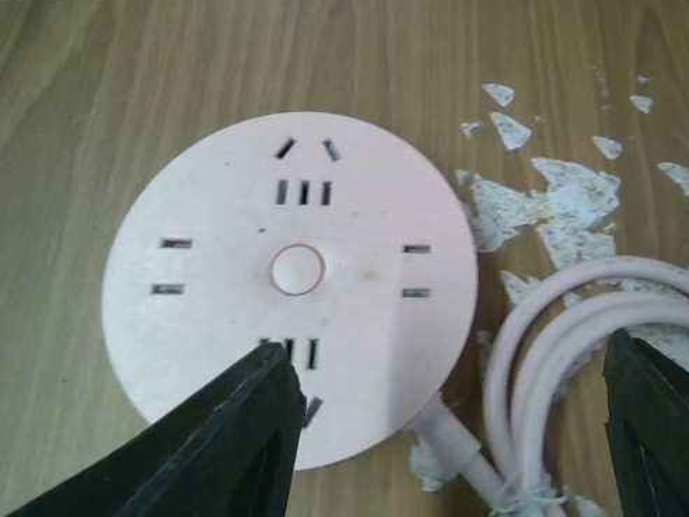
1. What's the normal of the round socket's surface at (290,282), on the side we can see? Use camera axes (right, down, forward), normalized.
[-0.07, -0.28, -0.96]
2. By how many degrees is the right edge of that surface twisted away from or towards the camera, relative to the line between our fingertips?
away by 7 degrees
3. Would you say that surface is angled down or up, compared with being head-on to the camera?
up
